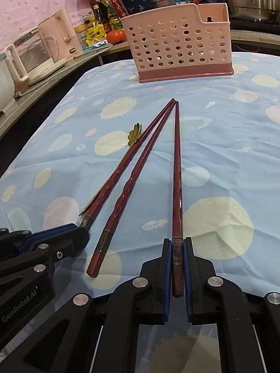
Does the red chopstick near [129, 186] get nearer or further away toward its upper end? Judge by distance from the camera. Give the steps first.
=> Ends: upper [175, 100]; lower [90, 276]
Axis, lower to upper (right, down, forward): (0.36, -0.79, 0.50)
Result: Further away.
